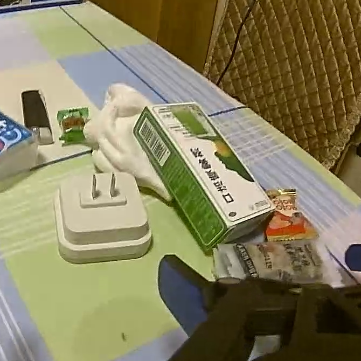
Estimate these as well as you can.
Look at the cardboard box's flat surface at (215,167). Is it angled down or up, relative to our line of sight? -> Up
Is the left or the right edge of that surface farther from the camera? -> The right edge
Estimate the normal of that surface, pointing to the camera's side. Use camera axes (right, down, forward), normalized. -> (0.43, -0.61, -0.66)
